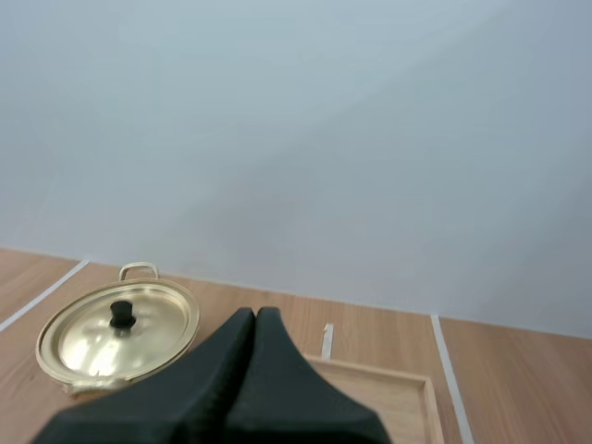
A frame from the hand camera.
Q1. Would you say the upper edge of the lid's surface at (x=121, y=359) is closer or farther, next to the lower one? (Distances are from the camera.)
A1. farther

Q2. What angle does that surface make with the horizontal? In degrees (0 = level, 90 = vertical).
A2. 2 degrees

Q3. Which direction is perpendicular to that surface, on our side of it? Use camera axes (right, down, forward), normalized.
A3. x=0.03, y=-0.89, z=-0.46

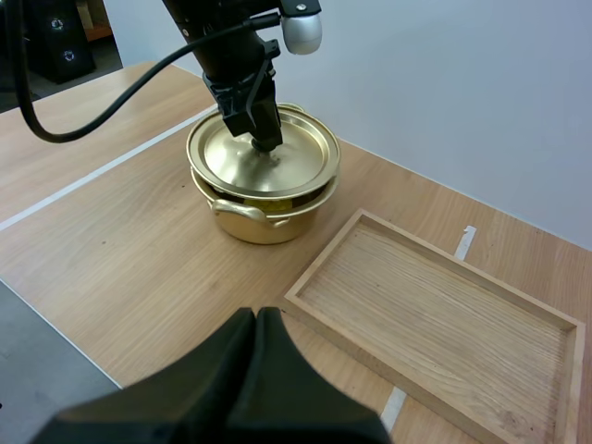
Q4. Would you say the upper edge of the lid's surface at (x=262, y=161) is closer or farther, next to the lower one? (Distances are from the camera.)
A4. farther

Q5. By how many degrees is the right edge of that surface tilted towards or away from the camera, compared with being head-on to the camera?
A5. 7 degrees away

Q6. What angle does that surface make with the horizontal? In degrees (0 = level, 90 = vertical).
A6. 6 degrees

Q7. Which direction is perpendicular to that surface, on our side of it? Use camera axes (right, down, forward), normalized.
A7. x=0.15, y=-0.63, z=-0.76

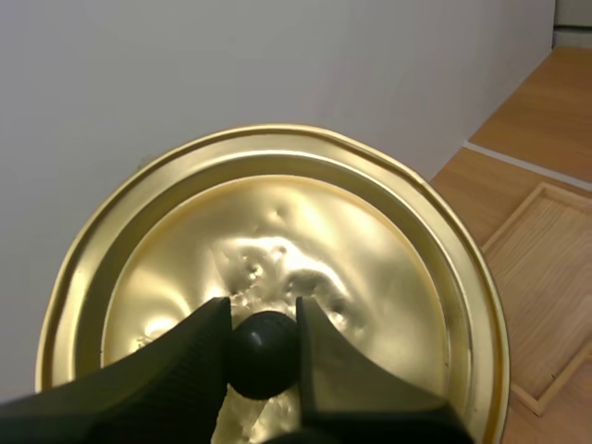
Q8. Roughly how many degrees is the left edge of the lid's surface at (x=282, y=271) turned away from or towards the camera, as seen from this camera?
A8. 4 degrees away

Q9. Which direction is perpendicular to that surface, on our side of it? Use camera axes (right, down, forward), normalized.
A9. x=-0.04, y=-0.14, z=-0.99

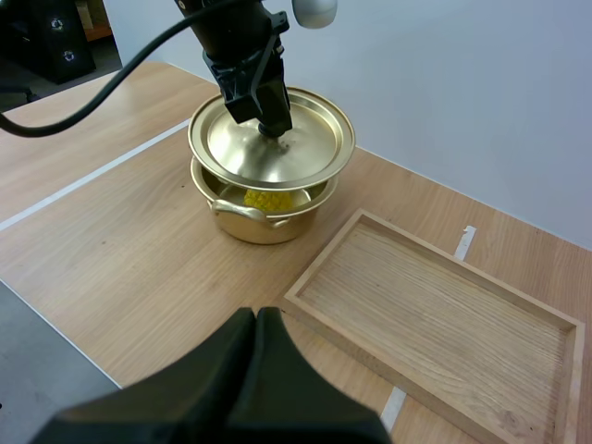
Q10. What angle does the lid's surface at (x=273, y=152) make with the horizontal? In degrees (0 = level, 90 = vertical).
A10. 12 degrees

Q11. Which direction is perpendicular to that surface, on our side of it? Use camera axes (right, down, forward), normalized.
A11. x=0.15, y=-0.54, z=-0.83

